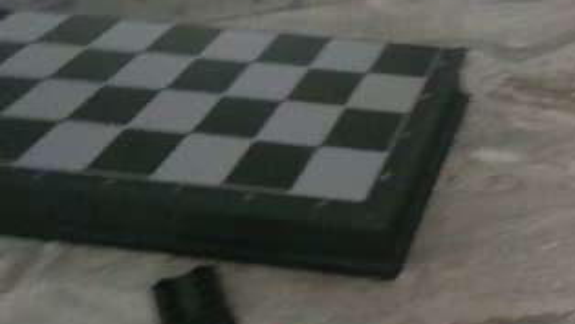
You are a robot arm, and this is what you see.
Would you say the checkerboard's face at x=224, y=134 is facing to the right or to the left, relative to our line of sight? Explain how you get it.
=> Normal (right, down, forward): x=-0.21, y=-0.77, z=-0.61
Result: left
